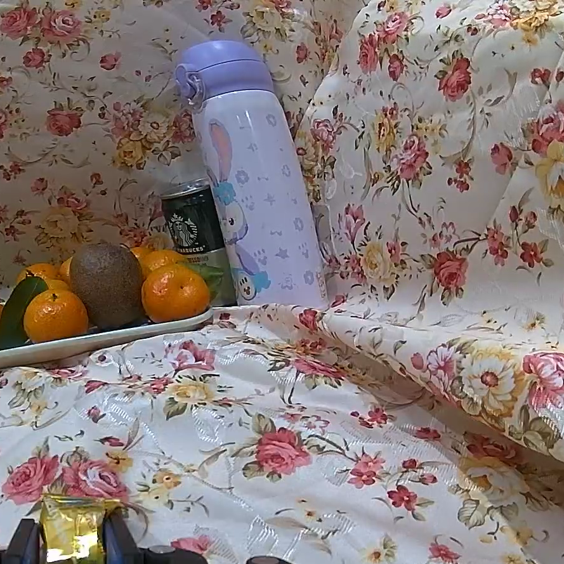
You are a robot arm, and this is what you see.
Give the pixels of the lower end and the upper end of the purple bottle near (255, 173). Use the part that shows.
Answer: (285, 312) and (211, 40)
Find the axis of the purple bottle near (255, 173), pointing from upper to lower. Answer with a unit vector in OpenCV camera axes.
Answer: (0.16, 0.98, 0.11)
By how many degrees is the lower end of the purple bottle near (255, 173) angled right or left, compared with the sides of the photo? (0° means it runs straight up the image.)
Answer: 15 degrees right
